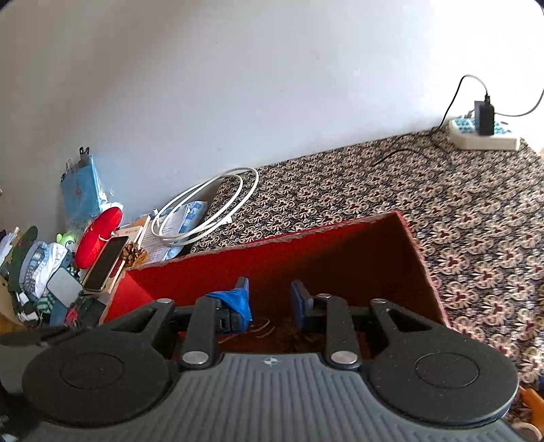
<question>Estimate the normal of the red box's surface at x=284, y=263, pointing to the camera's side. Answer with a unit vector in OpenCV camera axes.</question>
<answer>(-0.06, 0.62, -0.78)</answer>
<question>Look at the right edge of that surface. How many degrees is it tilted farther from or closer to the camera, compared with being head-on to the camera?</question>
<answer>2 degrees closer</answer>
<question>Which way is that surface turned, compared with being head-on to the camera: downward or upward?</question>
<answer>down</answer>
